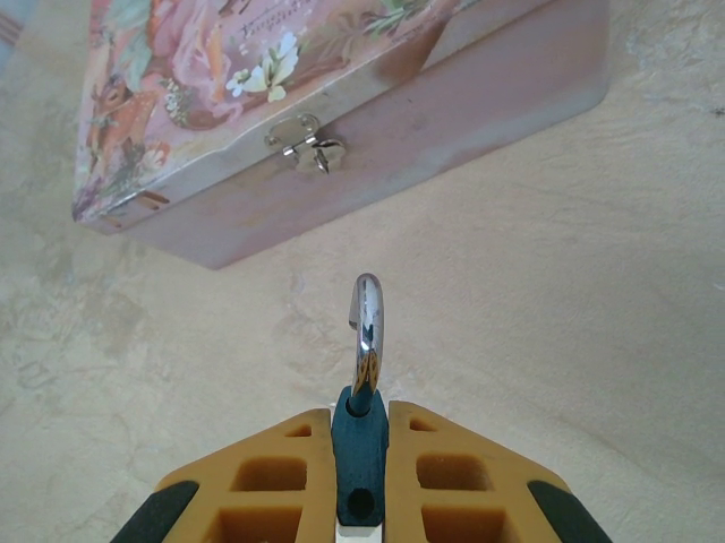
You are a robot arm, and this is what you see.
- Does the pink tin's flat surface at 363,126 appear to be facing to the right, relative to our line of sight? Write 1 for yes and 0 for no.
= 1
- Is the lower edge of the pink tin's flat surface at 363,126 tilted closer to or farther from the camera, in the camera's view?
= farther
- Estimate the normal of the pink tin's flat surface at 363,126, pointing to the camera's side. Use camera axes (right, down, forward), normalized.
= x=0.19, y=0.91, z=-0.37
